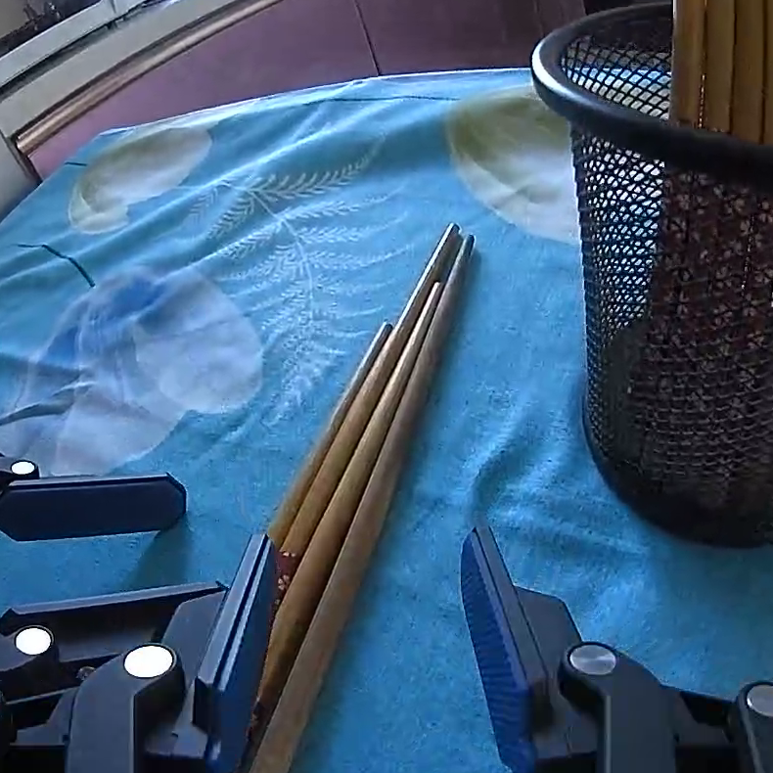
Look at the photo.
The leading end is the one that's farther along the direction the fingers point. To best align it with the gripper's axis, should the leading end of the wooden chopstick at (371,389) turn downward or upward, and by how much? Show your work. Ends: upper (455,224); lower (288,554)
Axis, lower to upper (right, down, forward): (0.36, -0.74, 0.56)
Fingers: (-0.04, -0.23, 0.97)
Result: turn it 40° down
